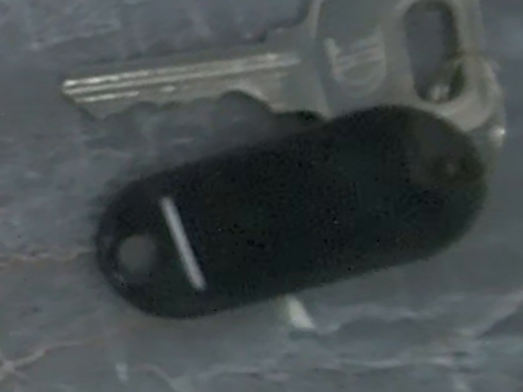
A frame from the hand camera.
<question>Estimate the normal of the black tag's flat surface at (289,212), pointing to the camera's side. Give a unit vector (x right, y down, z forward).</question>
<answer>x=0.20, y=0.00, z=-0.98</answer>
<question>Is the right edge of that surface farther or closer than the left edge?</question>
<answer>Farther</answer>
